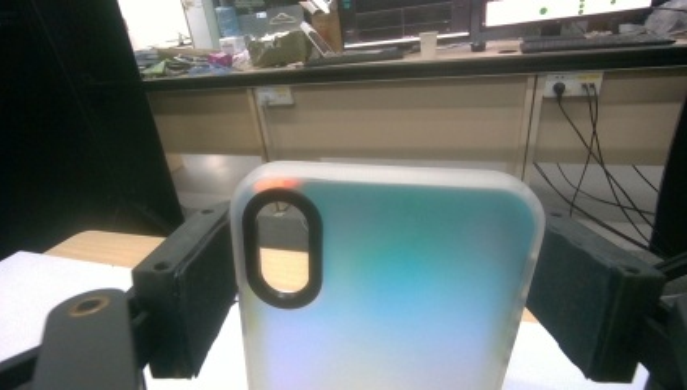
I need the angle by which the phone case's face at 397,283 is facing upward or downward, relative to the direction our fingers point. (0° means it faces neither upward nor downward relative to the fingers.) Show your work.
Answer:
Normal (right, down, forward): [-0.05, 0.33, -0.94]
Fingers: [-0.01, -0.31, 0.95]
Result: 2 degrees down
